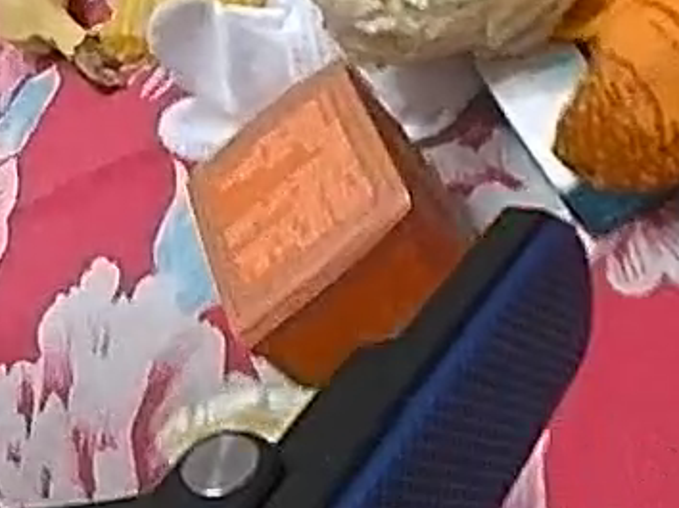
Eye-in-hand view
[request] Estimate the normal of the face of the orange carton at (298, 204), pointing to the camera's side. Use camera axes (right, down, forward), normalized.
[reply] (-0.56, -0.51, -0.66)
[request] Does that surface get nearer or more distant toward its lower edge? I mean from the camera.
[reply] Nearer
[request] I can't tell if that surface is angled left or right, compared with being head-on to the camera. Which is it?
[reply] Left
